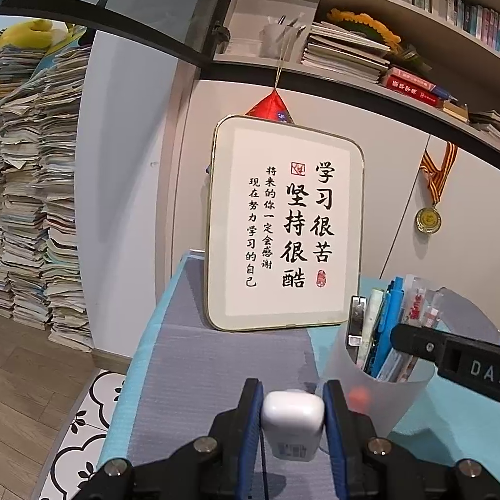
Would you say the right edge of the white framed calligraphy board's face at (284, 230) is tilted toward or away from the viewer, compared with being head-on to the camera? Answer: Away from the viewer.
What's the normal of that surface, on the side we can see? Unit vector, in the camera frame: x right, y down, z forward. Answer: (0.28, -0.01, -0.96)
